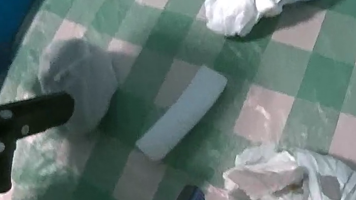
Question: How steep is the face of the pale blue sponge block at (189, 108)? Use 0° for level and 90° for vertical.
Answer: 6°

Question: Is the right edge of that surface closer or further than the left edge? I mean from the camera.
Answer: Closer

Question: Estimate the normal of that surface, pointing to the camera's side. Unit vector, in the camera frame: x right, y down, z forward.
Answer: (-0.32, -0.37, -0.87)

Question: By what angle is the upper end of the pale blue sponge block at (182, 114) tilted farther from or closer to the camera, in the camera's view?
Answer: 5° farther from the camera

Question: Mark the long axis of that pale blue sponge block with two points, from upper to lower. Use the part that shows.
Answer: (220, 72) and (147, 157)

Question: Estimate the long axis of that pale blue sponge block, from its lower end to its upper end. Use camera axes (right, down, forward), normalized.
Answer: (0.66, -0.74, 0.10)

